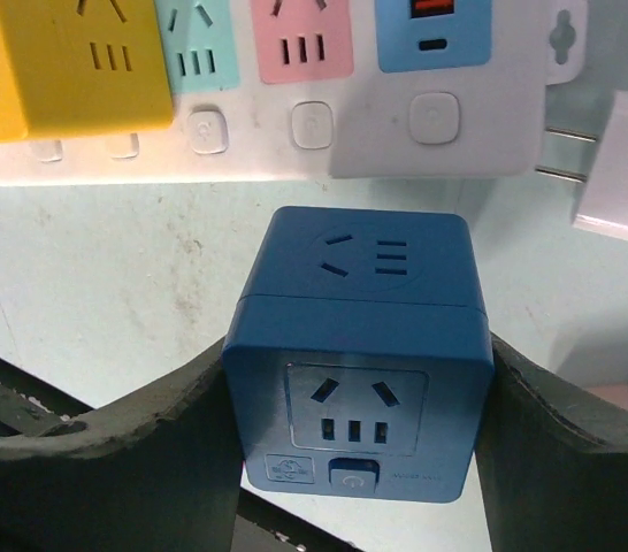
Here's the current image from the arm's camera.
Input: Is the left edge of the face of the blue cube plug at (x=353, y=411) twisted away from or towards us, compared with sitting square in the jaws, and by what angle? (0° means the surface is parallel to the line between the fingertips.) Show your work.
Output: Normal (right, down, forward): (-0.14, 0.58, -0.80)
Line between the fingertips: (0.99, -0.01, -0.10)
Result: Away by 3°.
